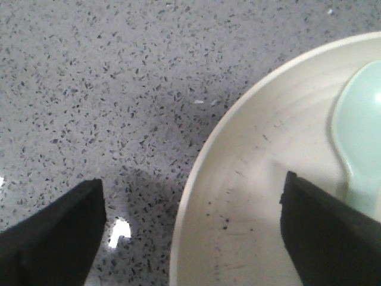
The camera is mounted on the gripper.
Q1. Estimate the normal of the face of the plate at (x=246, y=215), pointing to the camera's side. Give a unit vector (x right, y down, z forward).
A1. [-0.07, -0.19, -0.98]

